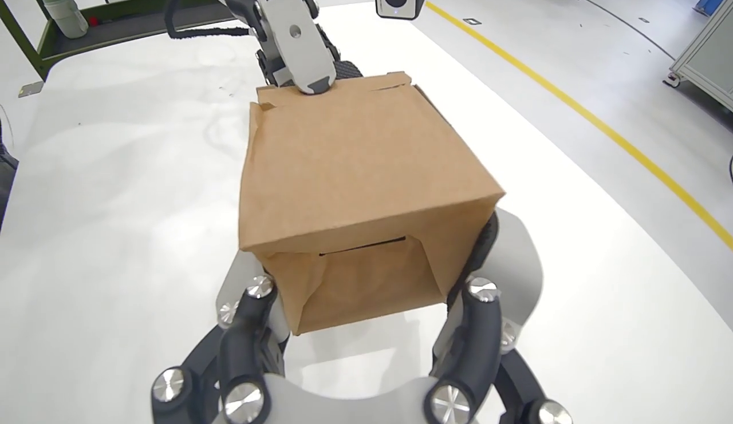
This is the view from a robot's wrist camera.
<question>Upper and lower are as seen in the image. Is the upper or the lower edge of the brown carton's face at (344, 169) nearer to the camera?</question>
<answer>the lower edge</answer>
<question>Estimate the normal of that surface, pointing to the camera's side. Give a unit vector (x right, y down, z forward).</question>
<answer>(-0.07, -0.65, -0.76)</answer>
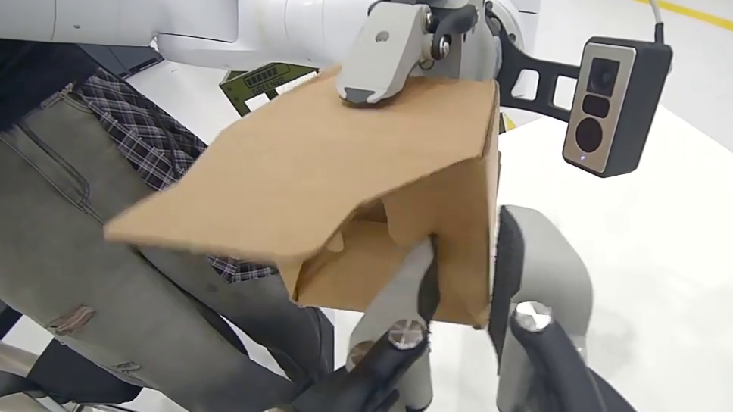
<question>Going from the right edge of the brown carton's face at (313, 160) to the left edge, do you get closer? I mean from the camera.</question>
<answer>no</answer>
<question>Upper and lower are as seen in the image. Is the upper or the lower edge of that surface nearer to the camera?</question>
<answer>the lower edge</answer>
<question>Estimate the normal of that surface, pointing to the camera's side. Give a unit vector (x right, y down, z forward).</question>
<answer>(-0.16, -0.78, -0.60)</answer>
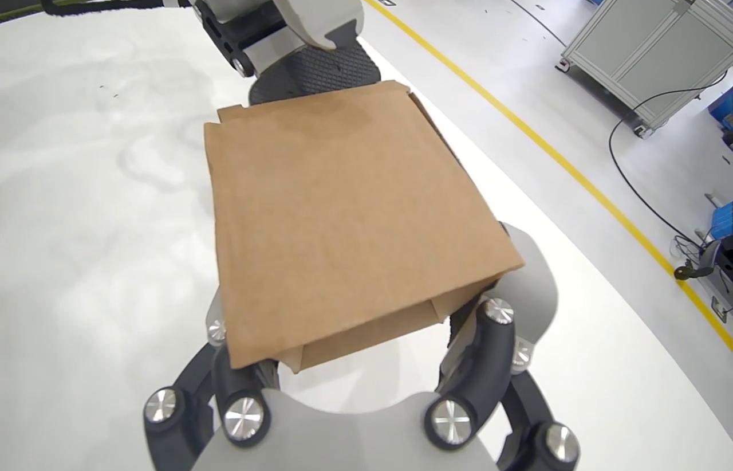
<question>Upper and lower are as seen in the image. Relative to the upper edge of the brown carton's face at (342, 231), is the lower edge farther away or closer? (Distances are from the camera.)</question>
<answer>closer</answer>
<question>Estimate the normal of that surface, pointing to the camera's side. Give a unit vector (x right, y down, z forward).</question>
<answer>(0.07, -0.46, -0.88)</answer>
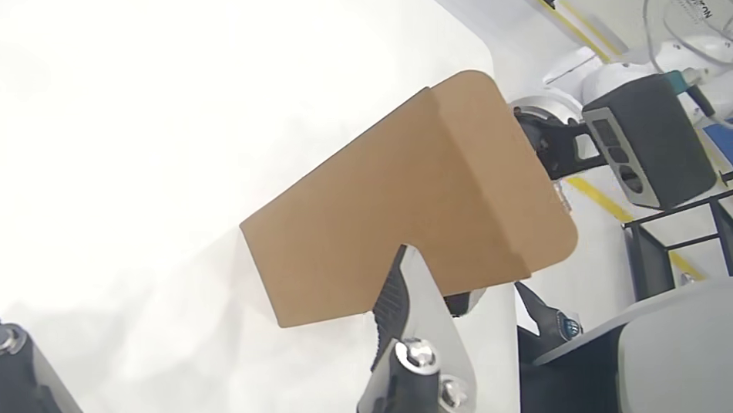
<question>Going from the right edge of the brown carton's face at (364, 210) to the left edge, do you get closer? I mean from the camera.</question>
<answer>no</answer>
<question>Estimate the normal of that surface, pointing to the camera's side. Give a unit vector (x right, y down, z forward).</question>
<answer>(-0.54, 0.22, -0.81)</answer>
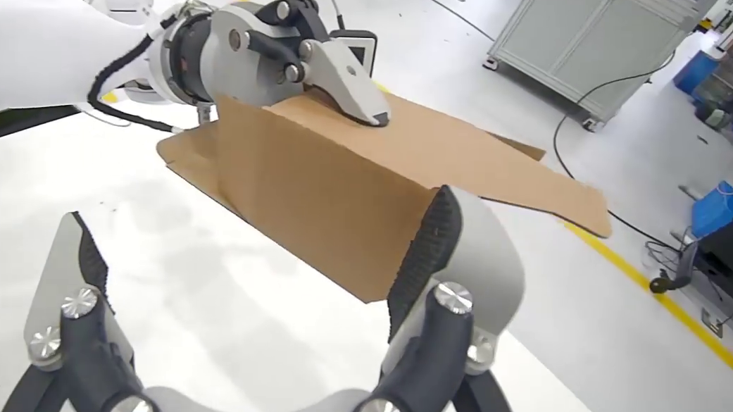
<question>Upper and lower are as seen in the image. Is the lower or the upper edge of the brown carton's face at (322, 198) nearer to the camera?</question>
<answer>the upper edge</answer>
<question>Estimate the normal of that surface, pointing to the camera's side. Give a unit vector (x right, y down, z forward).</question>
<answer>(-0.42, 0.43, -0.80)</answer>
